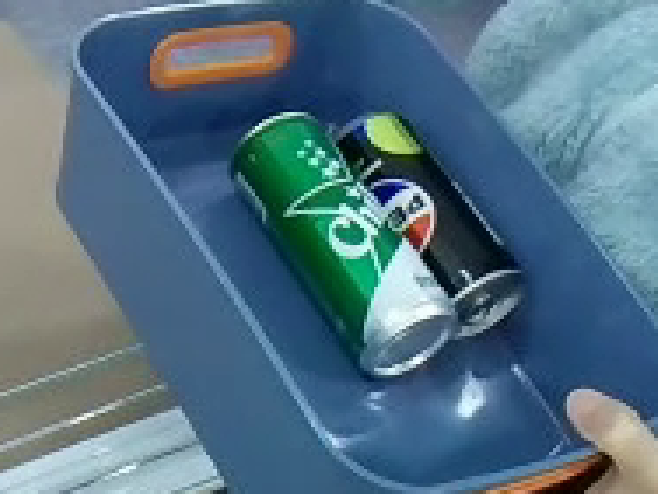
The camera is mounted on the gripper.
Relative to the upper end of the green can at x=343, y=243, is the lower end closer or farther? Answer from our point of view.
Closer

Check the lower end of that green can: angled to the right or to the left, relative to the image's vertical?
To the right

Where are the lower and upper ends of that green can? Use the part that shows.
x=424, y=364 and x=260, y=124

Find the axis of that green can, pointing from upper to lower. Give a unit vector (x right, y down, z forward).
x=0.49, y=0.74, z=-0.46

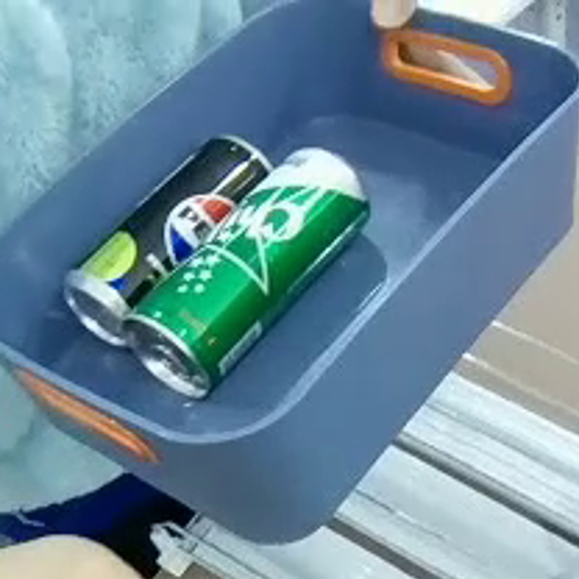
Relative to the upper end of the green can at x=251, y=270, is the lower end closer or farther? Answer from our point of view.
Closer

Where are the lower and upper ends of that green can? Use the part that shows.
x=153, y=373 and x=353, y=169

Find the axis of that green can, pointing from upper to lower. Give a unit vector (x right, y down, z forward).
x=-0.61, y=0.66, z=-0.44

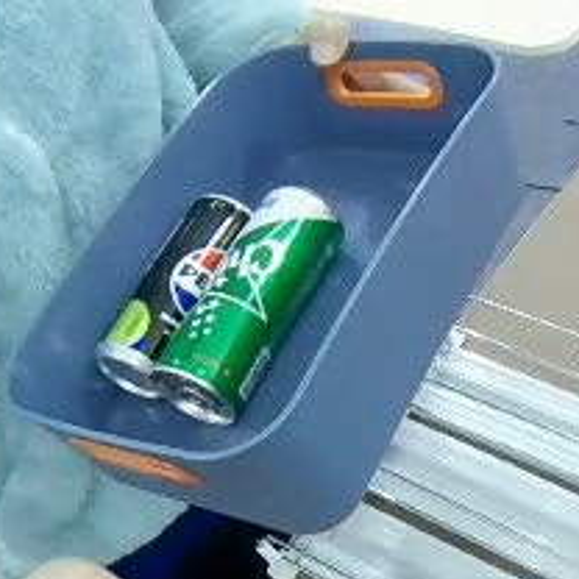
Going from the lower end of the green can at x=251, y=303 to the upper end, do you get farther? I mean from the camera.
Yes

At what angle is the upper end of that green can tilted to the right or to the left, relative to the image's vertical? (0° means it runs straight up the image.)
To the right by 30 deg

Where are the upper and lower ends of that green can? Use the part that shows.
x=317, y=195 and x=189, y=414

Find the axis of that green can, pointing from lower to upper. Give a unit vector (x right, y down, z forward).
x=0.45, y=-0.80, z=0.41

